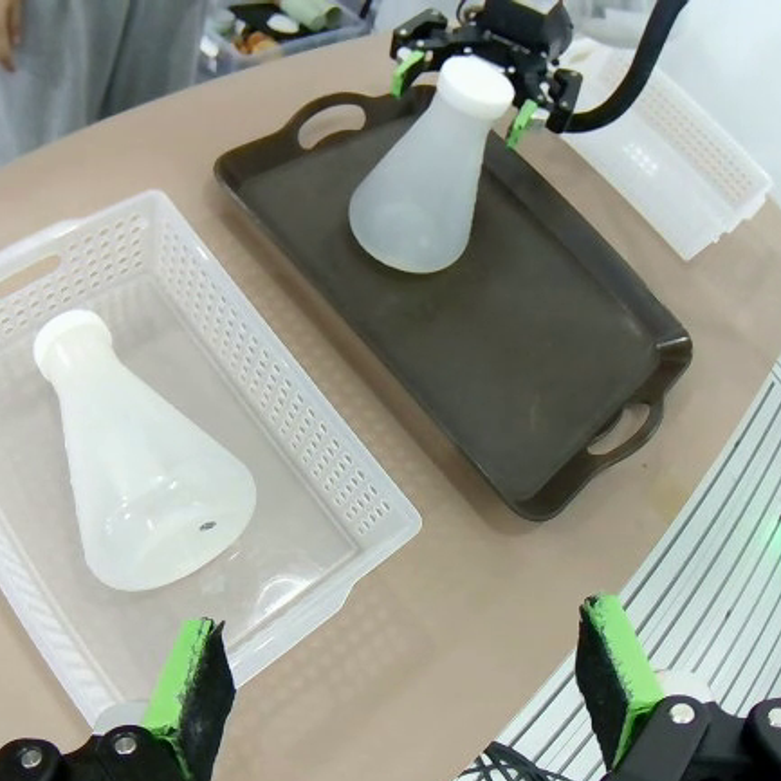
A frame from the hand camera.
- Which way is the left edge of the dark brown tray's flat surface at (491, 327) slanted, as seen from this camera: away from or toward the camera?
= Toward the camera.
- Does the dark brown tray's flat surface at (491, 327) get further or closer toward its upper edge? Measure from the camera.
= Further.
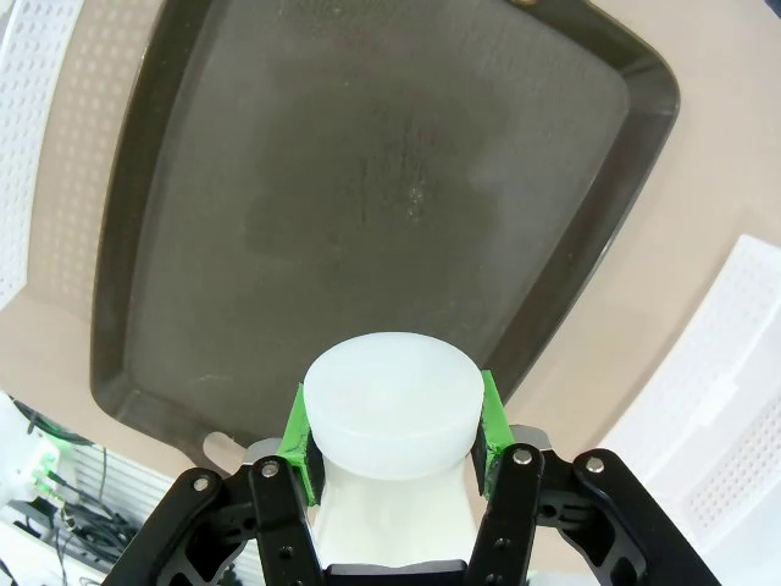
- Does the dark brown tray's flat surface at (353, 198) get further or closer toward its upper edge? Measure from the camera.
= Closer.
